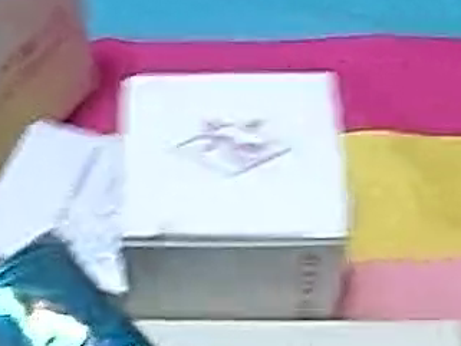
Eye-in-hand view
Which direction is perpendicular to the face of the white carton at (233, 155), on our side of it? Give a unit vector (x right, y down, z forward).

[0.01, -0.58, -0.81]

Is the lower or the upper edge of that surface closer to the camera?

Lower.

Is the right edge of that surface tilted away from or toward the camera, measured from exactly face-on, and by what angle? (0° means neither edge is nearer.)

Away by 1 degree.

